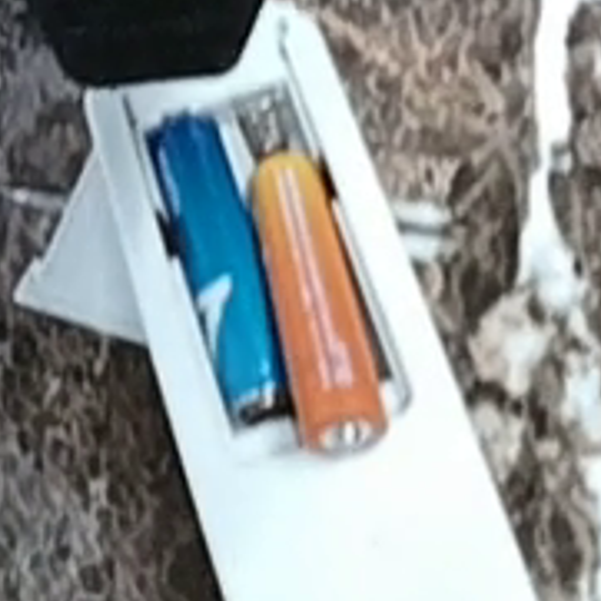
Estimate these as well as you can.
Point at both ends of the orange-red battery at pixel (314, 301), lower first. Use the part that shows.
(351, 451) and (278, 152)
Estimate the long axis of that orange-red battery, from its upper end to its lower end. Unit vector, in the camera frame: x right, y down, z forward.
[0.20, 0.85, -0.49]
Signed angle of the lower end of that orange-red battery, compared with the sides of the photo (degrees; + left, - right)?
-14
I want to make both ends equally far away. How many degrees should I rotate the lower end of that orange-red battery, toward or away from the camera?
Turn it 29° away from the camera.
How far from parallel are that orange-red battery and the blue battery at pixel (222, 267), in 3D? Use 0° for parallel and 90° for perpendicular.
5°.
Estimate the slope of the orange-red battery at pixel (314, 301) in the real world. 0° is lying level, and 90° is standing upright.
8°.
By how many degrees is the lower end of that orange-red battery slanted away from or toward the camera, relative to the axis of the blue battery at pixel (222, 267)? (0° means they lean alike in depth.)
4° toward.
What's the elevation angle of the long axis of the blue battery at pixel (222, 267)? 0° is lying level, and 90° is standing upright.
4°.
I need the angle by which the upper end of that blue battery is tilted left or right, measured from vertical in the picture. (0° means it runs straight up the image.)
16° left.
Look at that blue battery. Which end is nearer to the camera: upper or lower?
Lower.
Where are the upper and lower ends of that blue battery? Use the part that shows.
(179, 115) and (266, 418)
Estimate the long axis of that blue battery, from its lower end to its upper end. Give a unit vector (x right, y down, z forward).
[-0.28, -0.86, 0.43]
